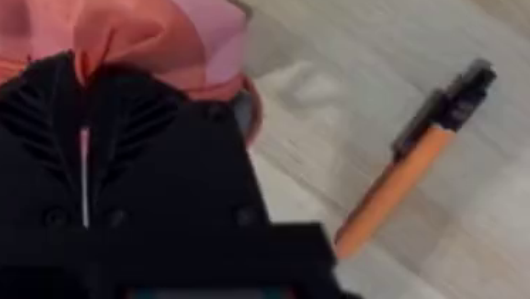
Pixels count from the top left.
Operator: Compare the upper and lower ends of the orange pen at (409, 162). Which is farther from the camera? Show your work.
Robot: Ends: upper (488, 62); lower (336, 255)
Axis, lower to upper (right, down, forward): [0.36, -0.67, -0.65]
Result: Lower.
